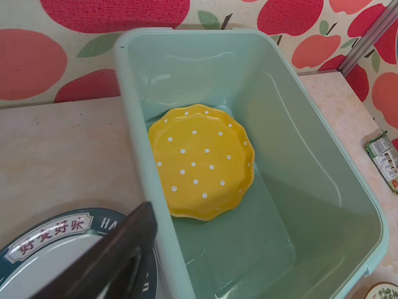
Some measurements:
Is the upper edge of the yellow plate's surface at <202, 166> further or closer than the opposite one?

Further

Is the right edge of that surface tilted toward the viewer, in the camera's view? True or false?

False

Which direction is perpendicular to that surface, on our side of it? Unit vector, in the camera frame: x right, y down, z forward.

[0.22, -0.44, -0.87]

